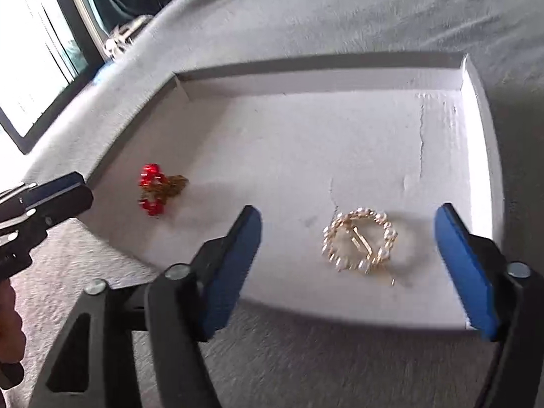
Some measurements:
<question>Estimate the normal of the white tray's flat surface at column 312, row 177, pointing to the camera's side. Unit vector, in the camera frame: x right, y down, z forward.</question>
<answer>x=-0.36, y=-0.53, z=-0.77</answer>
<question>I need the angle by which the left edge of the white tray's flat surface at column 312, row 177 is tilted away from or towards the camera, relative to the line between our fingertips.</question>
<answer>Away from the camera by 11°</answer>
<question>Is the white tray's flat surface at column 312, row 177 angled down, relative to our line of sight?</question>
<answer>No</answer>
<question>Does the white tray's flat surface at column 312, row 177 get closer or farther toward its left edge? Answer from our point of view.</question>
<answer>Farther</answer>
